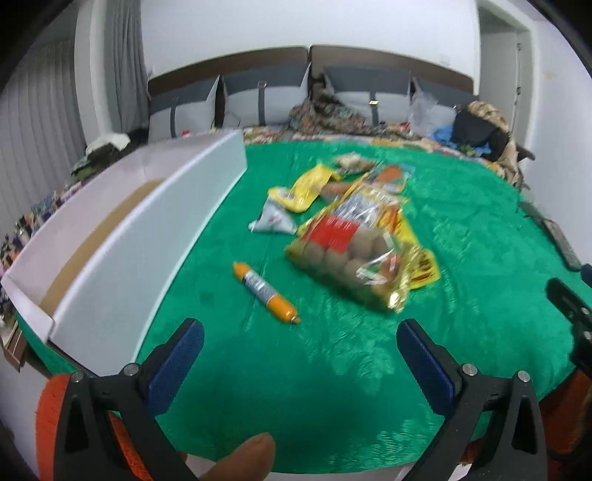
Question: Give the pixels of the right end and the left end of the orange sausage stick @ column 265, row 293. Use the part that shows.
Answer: column 298, row 324 and column 234, row 262

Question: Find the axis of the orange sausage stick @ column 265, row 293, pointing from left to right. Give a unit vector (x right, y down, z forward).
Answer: [0.68, 0.47, -0.57]

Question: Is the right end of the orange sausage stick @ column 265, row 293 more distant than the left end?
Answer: No.

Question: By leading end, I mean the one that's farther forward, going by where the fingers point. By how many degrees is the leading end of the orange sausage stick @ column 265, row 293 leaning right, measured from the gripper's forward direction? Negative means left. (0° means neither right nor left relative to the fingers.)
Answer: -46

